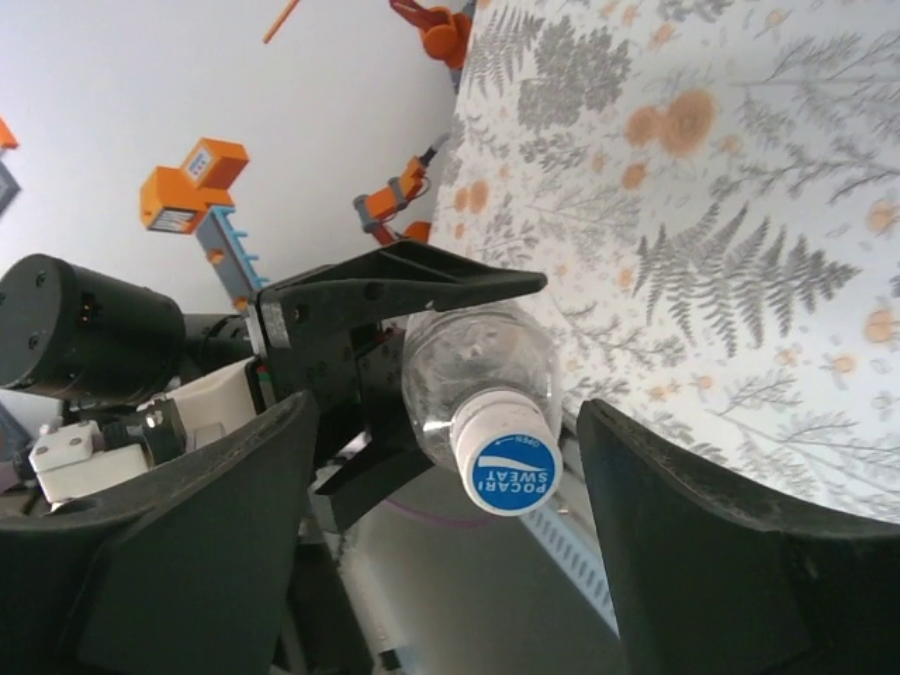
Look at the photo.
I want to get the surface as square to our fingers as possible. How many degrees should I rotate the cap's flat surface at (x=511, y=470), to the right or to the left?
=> Turn it 6 degrees left.
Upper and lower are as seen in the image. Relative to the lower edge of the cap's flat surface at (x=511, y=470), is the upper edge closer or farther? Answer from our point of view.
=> Closer.
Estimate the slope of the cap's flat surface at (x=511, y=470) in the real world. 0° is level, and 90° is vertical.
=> 67 degrees.
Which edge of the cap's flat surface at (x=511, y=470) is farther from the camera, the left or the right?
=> Right.
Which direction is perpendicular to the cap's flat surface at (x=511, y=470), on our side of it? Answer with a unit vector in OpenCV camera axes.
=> x=0.08, y=0.27, z=-0.96
